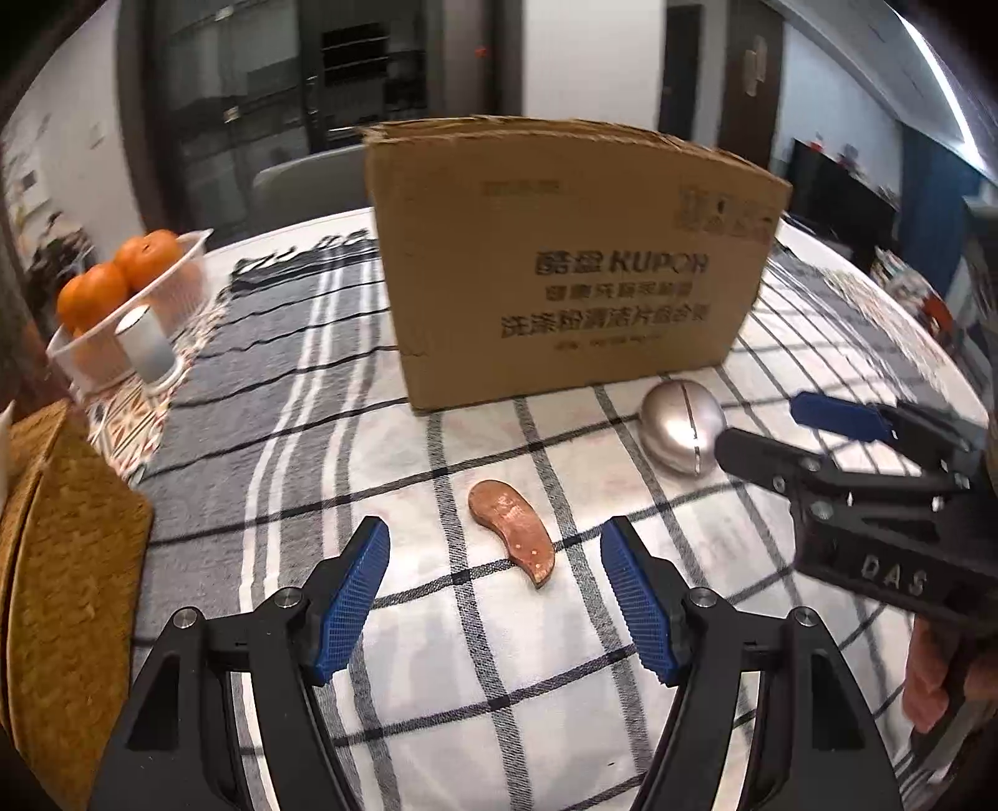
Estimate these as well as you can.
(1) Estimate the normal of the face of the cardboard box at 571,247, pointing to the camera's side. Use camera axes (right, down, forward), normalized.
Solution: x=0.23, y=0.72, z=-0.66
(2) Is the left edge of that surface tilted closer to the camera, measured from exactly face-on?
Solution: yep
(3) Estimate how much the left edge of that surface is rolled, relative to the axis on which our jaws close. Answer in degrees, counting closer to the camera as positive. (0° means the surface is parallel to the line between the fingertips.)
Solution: 13
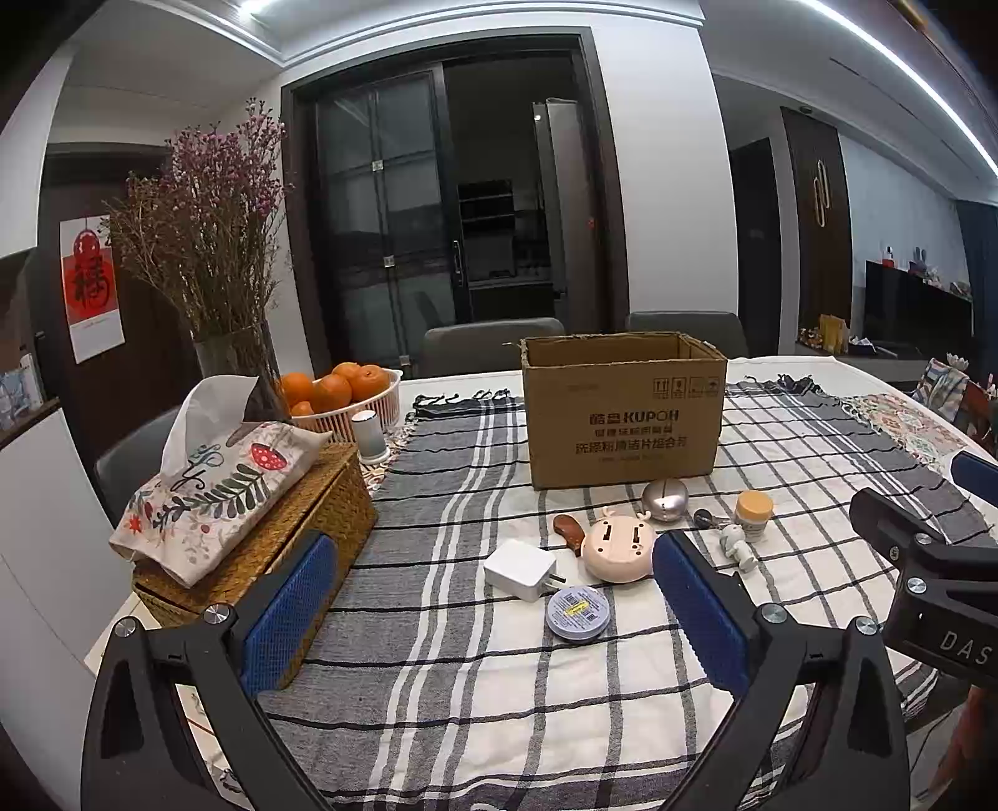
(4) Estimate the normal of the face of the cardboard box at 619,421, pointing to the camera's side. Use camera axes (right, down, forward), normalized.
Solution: x=-0.07, y=0.40, z=-0.92
